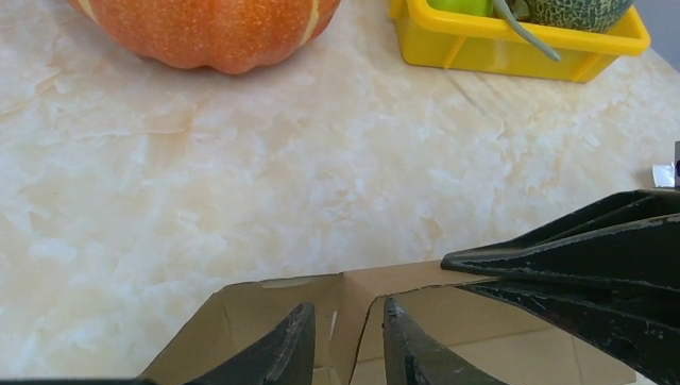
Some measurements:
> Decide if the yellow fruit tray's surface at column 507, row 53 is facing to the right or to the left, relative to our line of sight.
right
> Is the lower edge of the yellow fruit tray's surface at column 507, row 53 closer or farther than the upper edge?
farther
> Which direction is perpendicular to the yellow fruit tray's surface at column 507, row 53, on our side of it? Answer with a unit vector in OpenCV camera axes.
(0.08, 0.95, -0.31)
